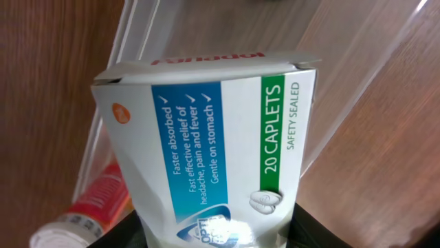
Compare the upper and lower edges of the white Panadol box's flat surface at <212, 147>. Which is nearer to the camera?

The upper edge

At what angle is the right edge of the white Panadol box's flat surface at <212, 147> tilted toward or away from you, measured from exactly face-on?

1 degree away from me

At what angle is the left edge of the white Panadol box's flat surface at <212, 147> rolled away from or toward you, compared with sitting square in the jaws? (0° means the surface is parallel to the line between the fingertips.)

3 degrees toward me

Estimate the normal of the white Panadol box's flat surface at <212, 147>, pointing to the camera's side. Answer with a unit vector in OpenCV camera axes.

(0.05, 0.39, -0.92)

